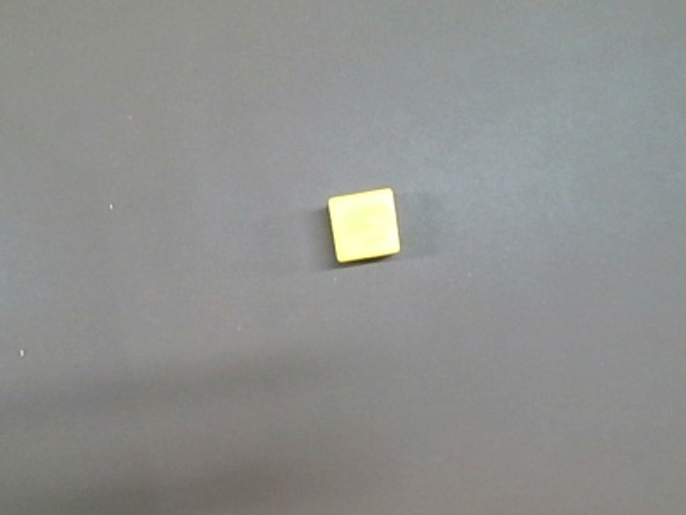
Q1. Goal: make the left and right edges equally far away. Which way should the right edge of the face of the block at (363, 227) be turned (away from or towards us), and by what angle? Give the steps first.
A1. Normal (right, down, forward): x=0.01, y=0.01, z=-1.00
Result: Turn it 2 degrees towards us.

